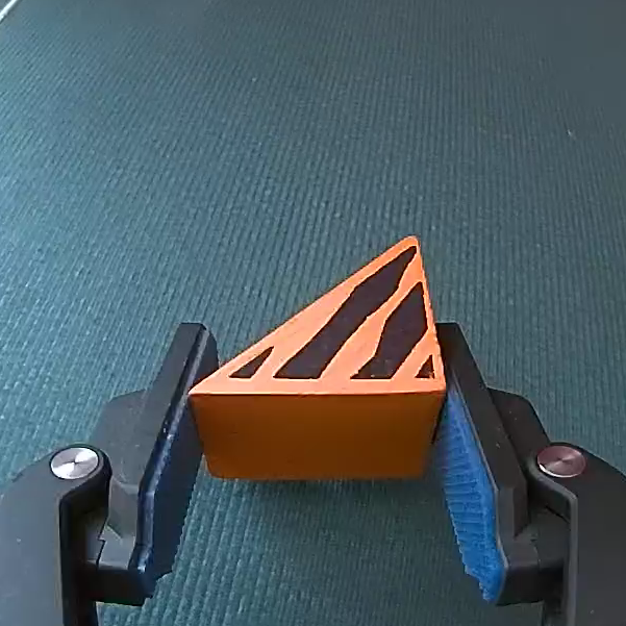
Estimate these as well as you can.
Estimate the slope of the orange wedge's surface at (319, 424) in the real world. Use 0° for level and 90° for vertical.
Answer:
74°
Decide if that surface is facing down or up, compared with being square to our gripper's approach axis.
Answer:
down
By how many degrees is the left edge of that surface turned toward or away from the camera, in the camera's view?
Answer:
toward by 2°
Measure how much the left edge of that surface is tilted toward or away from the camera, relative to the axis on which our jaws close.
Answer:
toward by 1°
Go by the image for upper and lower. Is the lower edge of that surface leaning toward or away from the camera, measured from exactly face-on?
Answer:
away
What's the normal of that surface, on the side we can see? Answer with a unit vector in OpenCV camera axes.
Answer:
(0.01, 0.68, -0.73)
